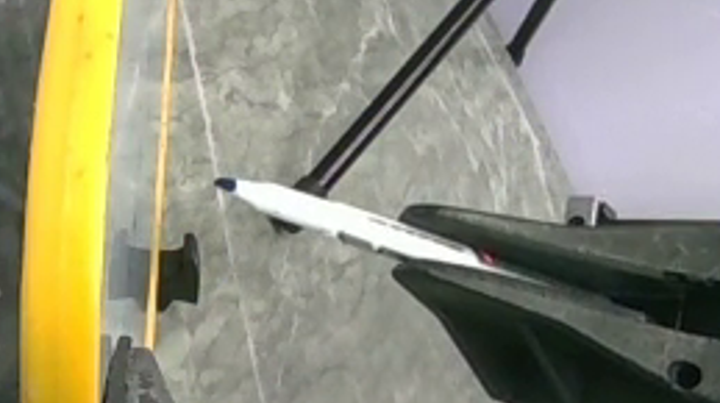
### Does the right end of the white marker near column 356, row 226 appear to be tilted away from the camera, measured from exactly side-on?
Yes.

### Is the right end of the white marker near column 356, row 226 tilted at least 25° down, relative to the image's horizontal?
No.

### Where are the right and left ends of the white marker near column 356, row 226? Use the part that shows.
column 504, row 270 and column 215, row 184

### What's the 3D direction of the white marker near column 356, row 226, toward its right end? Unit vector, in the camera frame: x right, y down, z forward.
[0.87, 0.27, 0.42]

